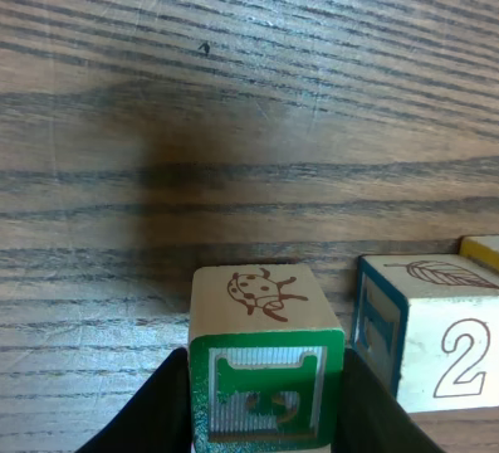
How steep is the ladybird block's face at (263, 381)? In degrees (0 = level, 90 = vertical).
3°.
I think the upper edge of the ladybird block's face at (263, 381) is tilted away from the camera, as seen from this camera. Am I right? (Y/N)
N
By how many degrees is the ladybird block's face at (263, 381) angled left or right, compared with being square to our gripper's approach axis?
4° right.
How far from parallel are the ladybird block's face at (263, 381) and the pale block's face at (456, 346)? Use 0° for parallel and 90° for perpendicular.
3°.
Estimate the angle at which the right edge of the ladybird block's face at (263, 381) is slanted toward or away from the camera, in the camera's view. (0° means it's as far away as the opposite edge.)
6° away.
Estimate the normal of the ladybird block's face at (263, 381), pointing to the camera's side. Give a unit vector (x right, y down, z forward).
x=0.05, y=0.26, z=-0.97
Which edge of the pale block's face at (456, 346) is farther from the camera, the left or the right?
Right.
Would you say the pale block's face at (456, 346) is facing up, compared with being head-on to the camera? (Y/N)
N
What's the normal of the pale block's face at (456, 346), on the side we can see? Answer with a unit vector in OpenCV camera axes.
x=0.11, y=0.25, z=-0.96
